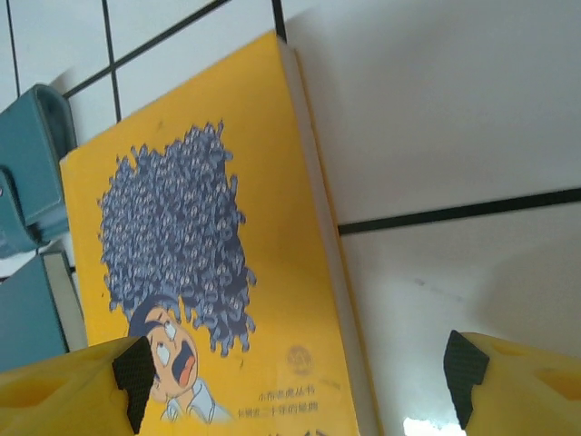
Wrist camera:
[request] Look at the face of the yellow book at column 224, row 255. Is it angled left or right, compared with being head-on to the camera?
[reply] left
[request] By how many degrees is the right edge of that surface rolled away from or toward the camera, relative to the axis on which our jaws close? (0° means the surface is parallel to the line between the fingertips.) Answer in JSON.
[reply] {"direction": "toward", "degrees": 30}
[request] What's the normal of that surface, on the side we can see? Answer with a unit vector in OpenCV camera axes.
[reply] x=-0.51, y=0.03, z=-0.86
